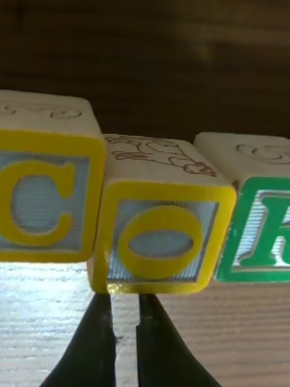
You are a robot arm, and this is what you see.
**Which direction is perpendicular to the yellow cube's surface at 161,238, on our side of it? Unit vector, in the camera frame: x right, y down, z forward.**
(0.18, 0.43, -0.89)

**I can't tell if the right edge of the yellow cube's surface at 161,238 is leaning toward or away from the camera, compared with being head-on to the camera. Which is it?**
Away from the camera

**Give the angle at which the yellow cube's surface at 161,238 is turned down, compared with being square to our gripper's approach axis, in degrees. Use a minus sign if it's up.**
0

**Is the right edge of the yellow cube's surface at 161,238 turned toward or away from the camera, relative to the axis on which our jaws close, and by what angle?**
Away from the camera by 7°

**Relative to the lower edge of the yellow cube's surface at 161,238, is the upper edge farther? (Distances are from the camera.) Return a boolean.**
False

